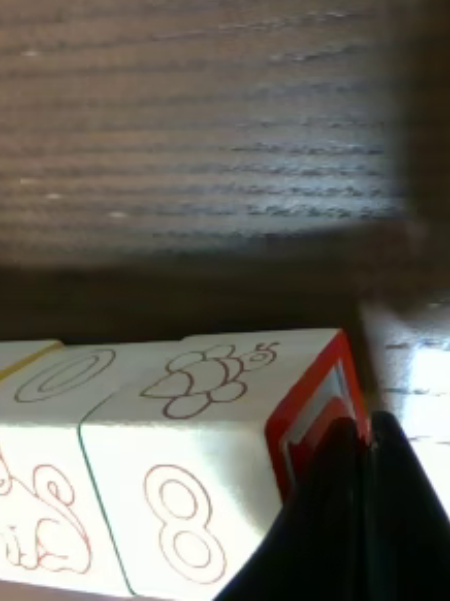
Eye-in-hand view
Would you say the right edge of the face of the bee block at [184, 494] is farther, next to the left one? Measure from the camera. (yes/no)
no
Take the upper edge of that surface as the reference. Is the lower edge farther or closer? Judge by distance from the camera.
farther
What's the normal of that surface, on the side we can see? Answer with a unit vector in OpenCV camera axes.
(-0.42, 0.40, -0.82)
